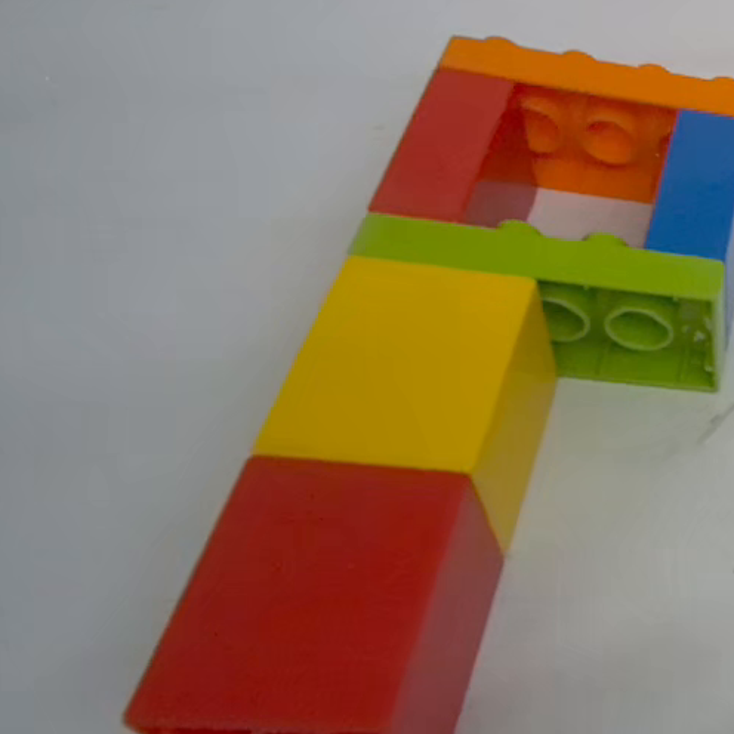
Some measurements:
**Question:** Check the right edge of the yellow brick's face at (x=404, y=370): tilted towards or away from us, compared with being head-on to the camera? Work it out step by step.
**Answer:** Normal (right, down, forward): [-0.23, -0.56, -0.79]
Result: towards

